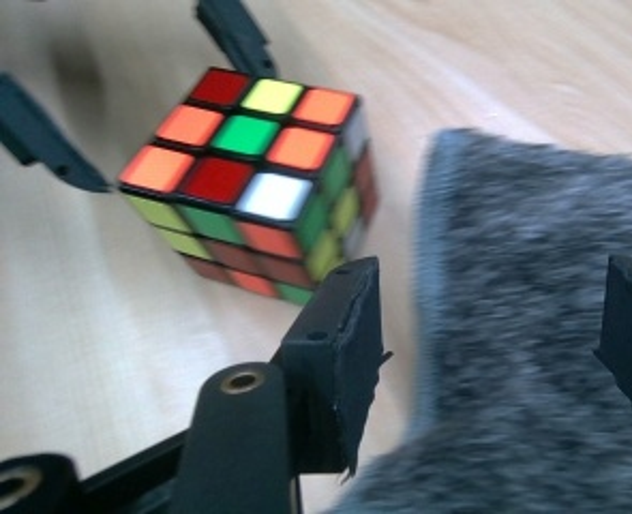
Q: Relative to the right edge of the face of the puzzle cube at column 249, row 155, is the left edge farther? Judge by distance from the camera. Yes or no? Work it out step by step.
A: Normal (right, down, forward): x=-0.22, y=-0.48, z=-0.85
Result: Yes
